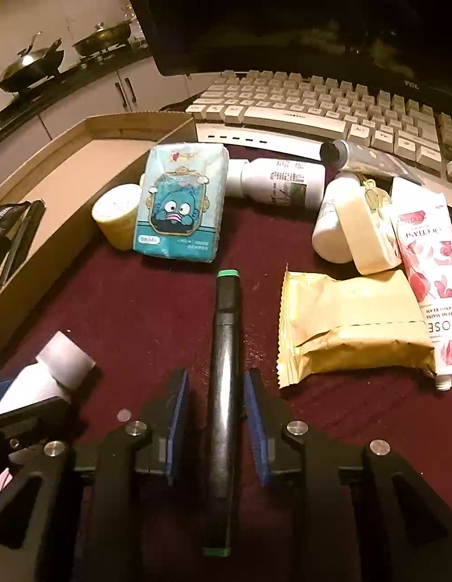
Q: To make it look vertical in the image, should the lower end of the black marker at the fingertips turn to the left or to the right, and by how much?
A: Turn it to the right by 3°.
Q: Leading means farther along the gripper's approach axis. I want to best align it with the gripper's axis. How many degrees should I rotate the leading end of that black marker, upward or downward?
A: Turn it downward by 41°.
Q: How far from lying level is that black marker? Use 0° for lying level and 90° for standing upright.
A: 4°.
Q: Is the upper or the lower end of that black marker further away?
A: The upper end.
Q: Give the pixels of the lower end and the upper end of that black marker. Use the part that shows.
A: (215, 556) and (231, 269)
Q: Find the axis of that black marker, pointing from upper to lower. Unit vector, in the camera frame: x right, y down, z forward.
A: (-0.04, 0.80, -0.60)
